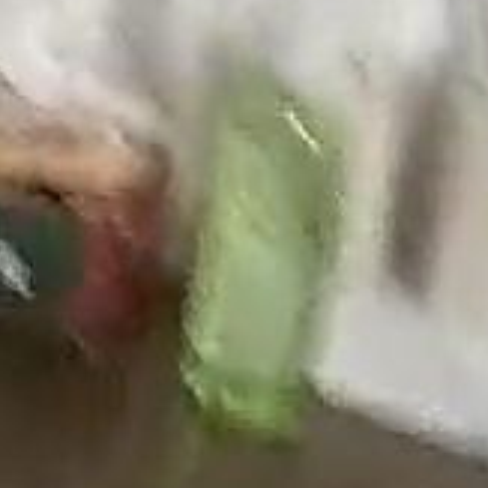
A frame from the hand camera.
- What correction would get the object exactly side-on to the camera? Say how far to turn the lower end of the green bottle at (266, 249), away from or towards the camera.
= Turn it 3 degrees towards the camera
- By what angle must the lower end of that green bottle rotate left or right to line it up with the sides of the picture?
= Turn it 6 degrees right
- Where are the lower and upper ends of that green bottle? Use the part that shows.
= (244, 433) and (283, 65)
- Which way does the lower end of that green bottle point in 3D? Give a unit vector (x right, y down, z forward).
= (-0.16, 0.99, 0.05)
